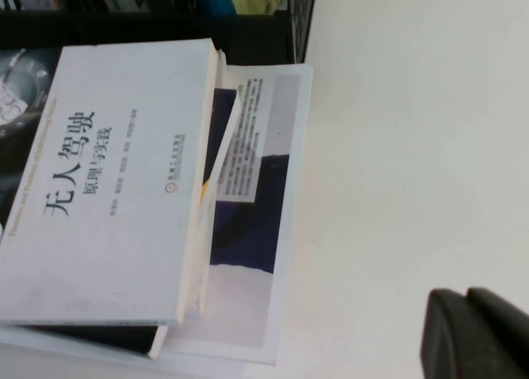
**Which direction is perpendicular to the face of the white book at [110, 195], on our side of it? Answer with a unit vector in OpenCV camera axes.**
x=-0.12, y=-0.50, z=-0.86

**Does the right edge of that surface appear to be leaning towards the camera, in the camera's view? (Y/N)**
Y

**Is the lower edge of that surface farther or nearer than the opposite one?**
Nearer

